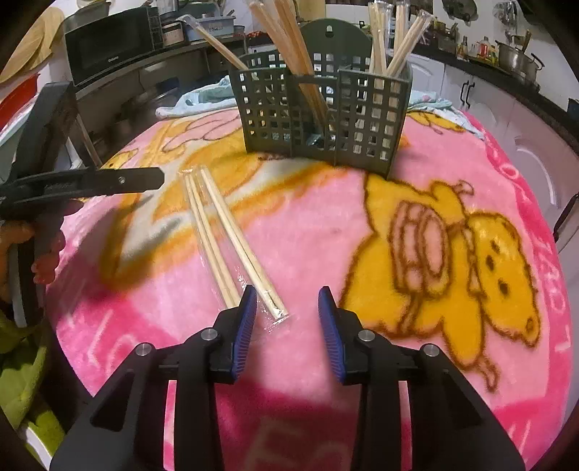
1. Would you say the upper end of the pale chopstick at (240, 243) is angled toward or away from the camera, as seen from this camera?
away from the camera
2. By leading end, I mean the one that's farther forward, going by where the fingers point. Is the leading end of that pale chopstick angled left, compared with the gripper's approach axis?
yep
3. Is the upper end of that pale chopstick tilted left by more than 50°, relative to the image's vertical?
nope
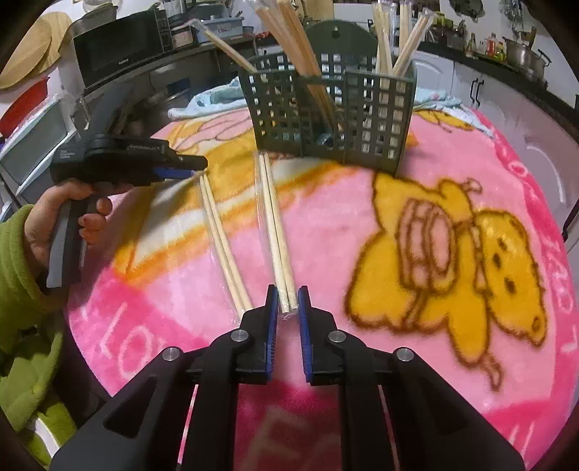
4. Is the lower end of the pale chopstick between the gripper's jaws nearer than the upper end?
yep
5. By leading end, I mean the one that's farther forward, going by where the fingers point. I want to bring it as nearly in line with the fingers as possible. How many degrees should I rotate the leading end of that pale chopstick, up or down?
turn it down by 35°
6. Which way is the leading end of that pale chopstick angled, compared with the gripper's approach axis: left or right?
left
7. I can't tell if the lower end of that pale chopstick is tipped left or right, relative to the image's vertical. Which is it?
right
